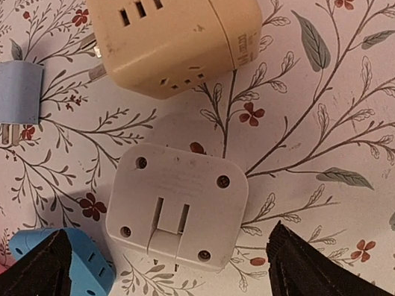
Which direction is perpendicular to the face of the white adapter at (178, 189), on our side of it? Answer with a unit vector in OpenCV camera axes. [-0.17, -0.10, -0.98]
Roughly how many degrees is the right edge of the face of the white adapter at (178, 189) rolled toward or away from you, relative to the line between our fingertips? 16° toward me.
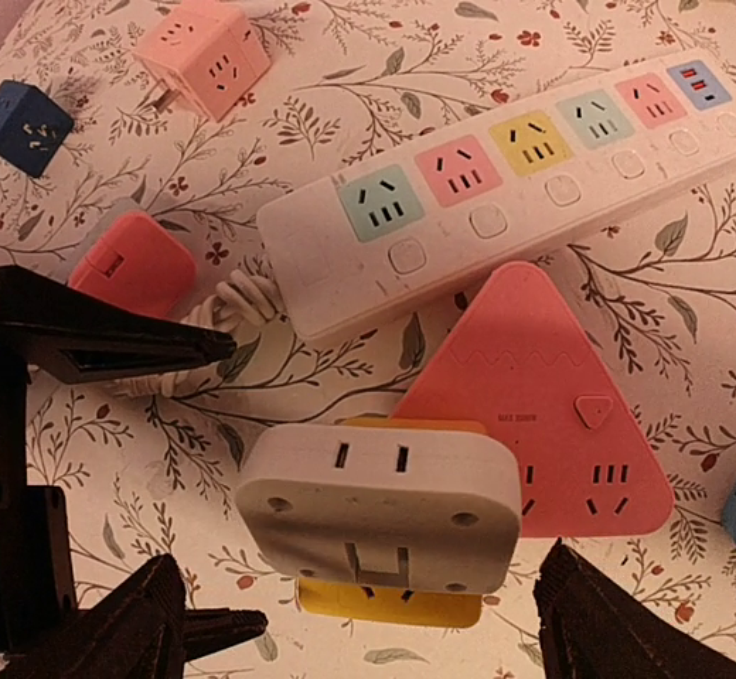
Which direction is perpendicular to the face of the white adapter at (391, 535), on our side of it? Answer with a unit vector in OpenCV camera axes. [-0.16, 0.61, -0.78]
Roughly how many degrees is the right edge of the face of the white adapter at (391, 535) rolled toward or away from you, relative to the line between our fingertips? 11° toward me.
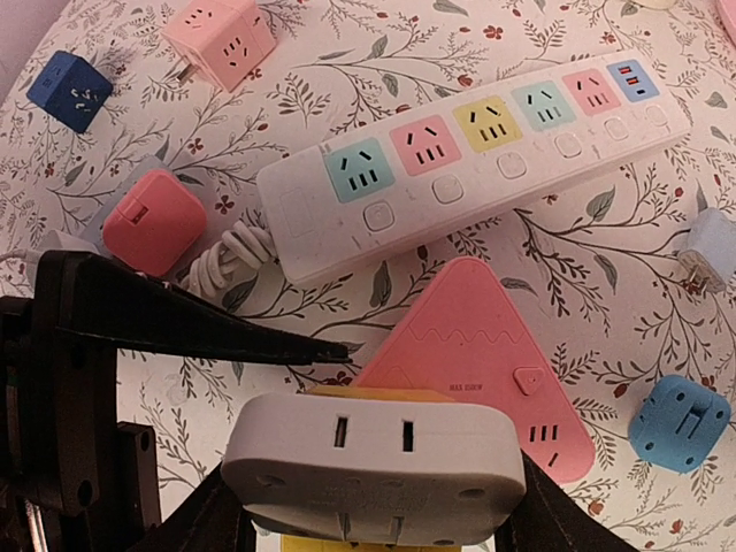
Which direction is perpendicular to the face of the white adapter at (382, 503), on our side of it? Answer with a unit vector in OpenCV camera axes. [-0.07, 0.54, -0.84]
